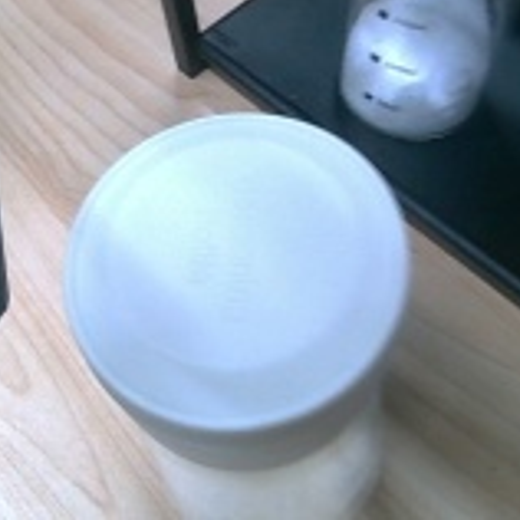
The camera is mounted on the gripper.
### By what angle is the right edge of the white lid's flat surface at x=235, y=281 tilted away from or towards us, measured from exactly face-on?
towards us by 7°

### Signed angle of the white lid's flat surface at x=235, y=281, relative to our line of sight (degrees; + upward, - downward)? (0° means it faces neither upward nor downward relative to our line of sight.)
22

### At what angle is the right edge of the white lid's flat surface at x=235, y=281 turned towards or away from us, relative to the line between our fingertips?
towards us by 6°

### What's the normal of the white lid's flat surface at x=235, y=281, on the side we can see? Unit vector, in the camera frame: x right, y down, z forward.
(-0.08, -0.40, -0.91)

